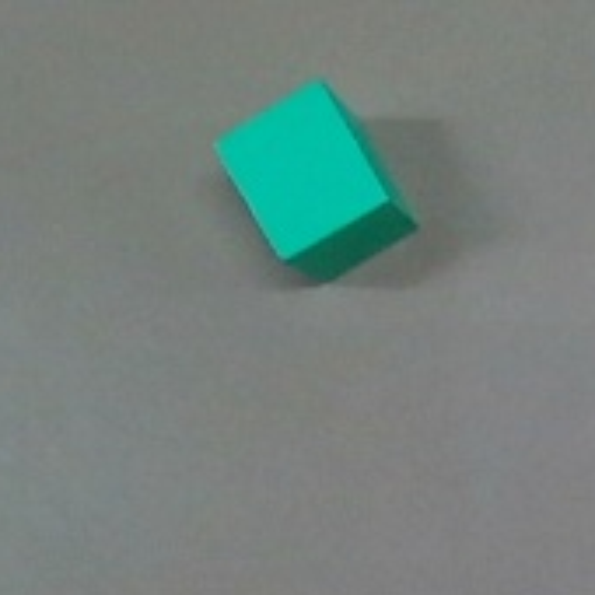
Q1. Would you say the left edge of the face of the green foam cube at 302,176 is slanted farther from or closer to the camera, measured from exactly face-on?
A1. farther from the camera

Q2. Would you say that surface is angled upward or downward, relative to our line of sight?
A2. upward

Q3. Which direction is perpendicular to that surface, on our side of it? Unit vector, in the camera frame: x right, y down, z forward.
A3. (-0.30, -0.11, -0.95)

